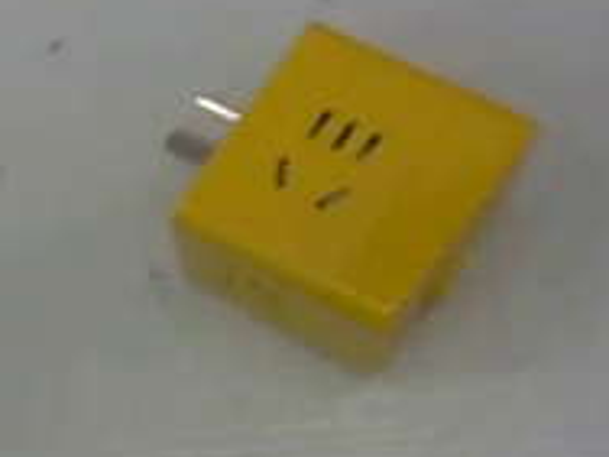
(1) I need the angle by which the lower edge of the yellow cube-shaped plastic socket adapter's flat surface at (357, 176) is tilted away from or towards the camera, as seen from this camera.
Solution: 21° towards
